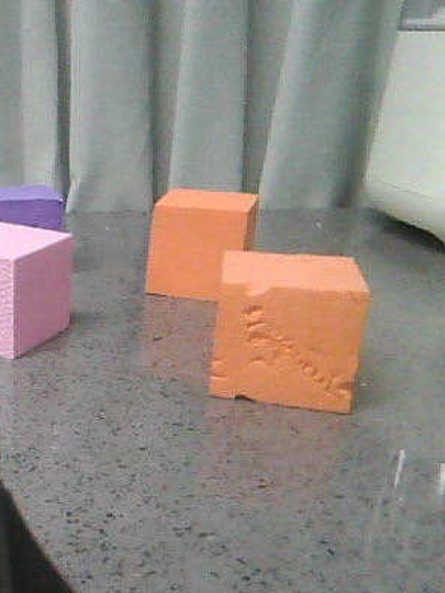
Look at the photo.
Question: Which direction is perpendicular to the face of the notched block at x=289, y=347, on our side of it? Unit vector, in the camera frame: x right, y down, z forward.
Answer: x=-0.04, y=0.30, z=-0.95

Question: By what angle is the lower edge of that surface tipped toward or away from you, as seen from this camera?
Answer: 21 degrees away

